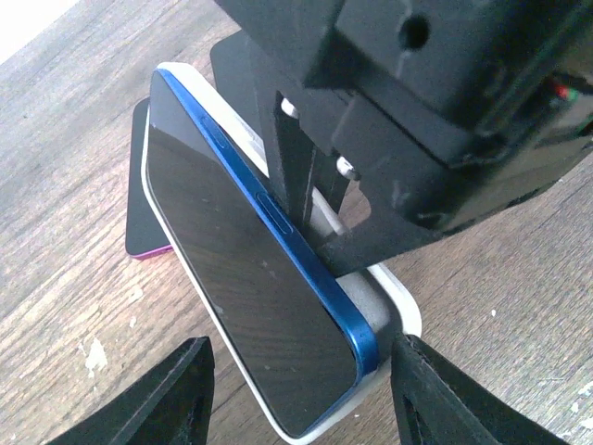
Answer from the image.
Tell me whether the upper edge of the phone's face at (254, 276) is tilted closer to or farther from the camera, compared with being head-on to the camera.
Closer.
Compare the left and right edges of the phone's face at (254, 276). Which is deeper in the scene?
Left.
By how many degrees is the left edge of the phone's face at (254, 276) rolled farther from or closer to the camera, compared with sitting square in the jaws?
52 deg farther.
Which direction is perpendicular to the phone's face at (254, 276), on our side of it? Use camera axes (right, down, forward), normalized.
x=-0.79, y=0.22, z=-0.57
